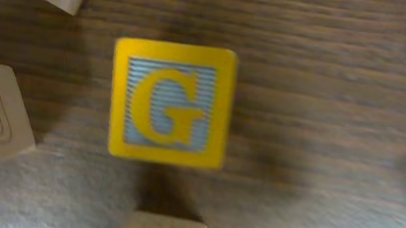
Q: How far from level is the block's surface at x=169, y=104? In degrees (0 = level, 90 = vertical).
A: 1 degree
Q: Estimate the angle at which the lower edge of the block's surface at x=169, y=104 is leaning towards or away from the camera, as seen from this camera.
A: away by 2 degrees
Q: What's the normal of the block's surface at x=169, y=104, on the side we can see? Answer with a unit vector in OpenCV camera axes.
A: x=-0.04, y=0.06, z=-1.00
